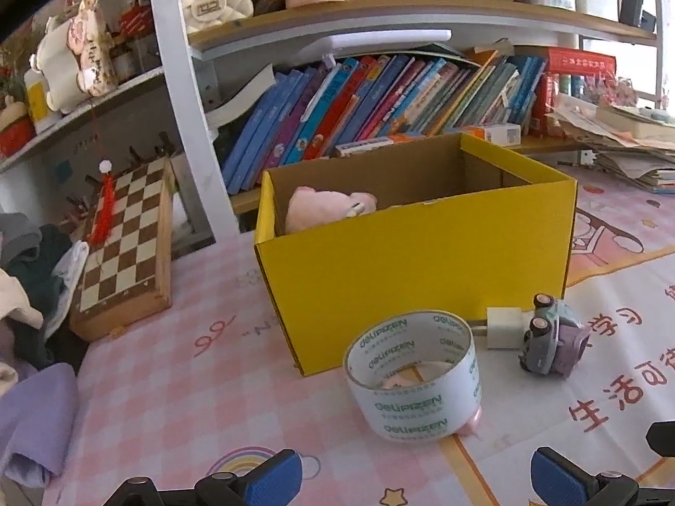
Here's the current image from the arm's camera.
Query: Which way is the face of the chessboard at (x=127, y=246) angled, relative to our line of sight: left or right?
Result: left
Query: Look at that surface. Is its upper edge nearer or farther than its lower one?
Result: farther
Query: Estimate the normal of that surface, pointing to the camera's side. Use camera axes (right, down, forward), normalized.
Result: x=-0.10, y=-0.61, z=-0.79
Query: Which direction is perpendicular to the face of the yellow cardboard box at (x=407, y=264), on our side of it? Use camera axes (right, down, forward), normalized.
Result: x=0.16, y=0.43, z=-0.89
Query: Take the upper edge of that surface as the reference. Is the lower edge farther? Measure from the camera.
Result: yep
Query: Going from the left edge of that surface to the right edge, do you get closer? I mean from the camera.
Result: nope
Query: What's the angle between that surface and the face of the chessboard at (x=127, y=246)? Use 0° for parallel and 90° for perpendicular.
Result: 65 degrees
